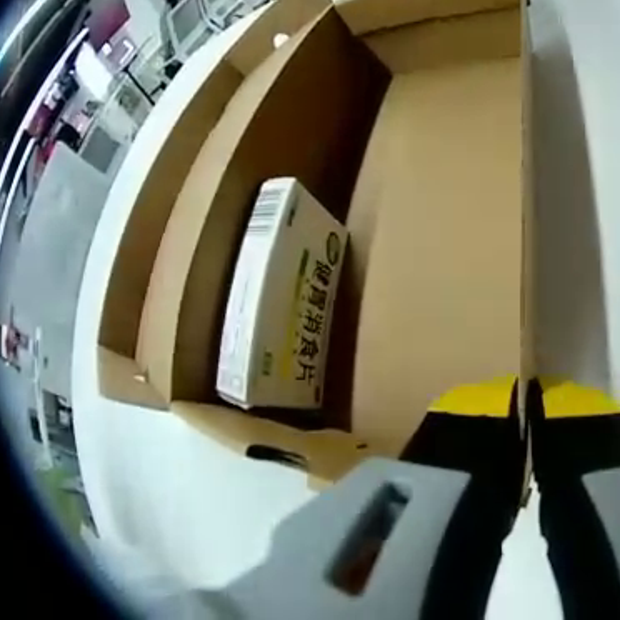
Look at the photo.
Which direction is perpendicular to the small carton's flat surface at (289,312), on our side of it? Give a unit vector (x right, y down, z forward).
(0.76, 0.05, -0.65)
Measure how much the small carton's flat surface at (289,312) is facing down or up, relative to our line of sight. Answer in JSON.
{"direction": "down", "degrees": 5}
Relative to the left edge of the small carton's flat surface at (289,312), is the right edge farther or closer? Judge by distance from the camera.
Farther
